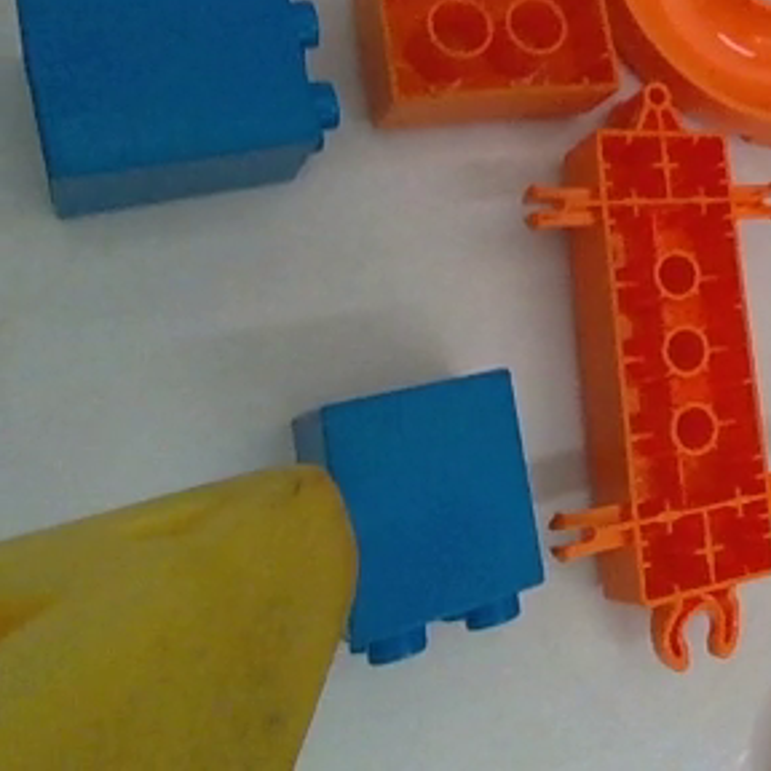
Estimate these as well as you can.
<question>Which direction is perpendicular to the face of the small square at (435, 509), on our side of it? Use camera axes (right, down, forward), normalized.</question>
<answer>[0.18, -0.06, -0.98]</answer>
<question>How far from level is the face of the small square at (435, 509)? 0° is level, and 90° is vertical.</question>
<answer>1 deg</answer>
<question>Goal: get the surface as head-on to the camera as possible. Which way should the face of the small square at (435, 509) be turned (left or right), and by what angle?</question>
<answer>Turn it 13 deg left</answer>
